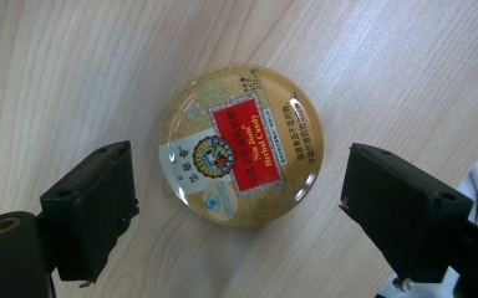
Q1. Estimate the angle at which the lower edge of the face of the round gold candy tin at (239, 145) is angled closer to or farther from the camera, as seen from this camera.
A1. 7 deg farther from the camera

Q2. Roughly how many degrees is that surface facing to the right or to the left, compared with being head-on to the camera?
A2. 1 deg to the right

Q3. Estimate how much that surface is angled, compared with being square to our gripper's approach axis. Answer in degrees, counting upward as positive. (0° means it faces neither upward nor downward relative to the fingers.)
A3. 9

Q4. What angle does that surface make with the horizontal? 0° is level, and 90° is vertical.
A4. 2 deg

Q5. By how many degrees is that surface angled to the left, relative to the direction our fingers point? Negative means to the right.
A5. 4

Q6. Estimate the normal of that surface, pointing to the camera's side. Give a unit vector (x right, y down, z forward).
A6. x=0.01, y=0.14, z=-0.99

